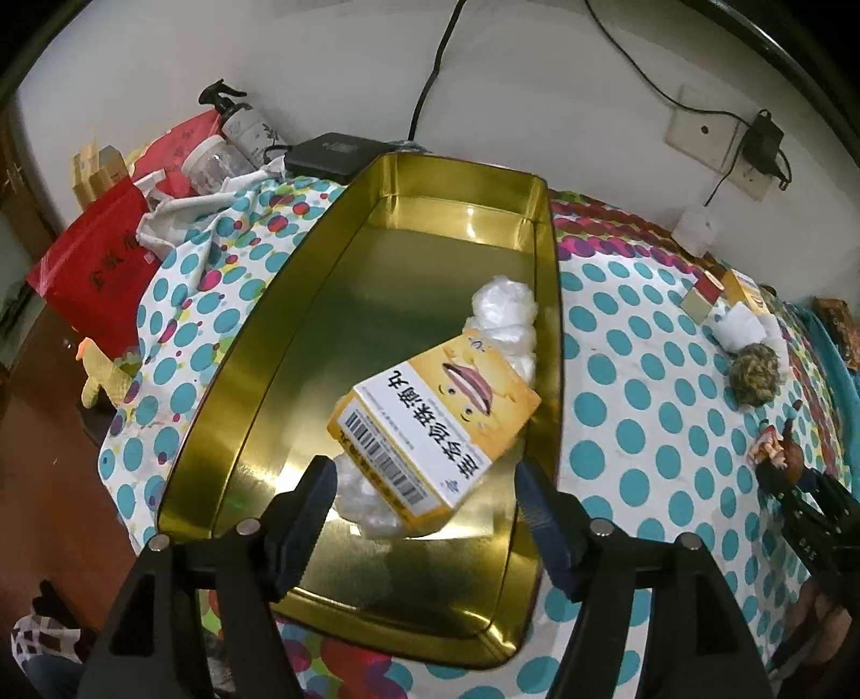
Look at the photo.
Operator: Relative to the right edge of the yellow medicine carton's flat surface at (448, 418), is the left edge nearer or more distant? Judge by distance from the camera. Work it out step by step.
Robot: Normal (right, down, forward): (0.48, -0.61, -0.63)
Result: nearer
